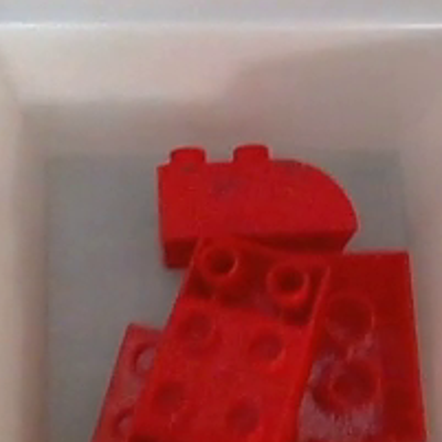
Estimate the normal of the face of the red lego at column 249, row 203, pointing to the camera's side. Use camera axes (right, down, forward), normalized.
[-0.01, -0.32, -0.95]
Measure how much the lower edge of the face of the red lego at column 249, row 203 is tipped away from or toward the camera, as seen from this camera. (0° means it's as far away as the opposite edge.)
20° toward the camera
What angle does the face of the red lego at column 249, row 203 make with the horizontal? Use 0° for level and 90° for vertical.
4°
